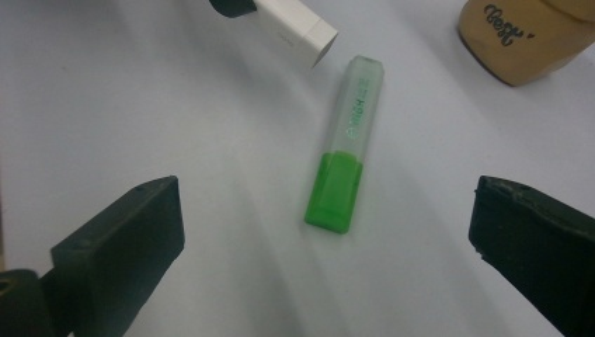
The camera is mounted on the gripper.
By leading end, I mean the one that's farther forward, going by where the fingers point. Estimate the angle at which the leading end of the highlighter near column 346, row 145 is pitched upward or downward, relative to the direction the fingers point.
Up by 46 degrees.
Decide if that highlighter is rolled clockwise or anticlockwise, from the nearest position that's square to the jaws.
Clockwise.
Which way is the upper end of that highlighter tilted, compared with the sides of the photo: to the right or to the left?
Right.
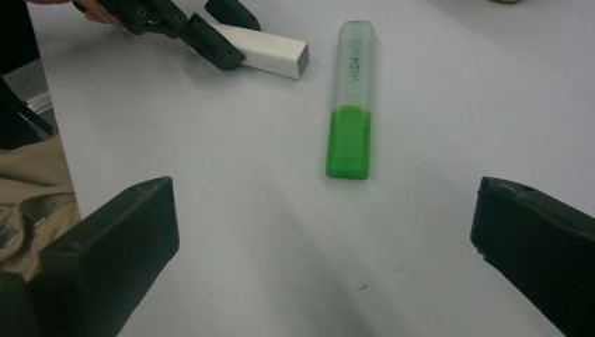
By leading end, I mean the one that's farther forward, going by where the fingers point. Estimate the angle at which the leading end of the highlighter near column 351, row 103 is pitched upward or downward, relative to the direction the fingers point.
Up by 46 degrees.
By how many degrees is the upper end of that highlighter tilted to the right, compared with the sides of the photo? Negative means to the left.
4
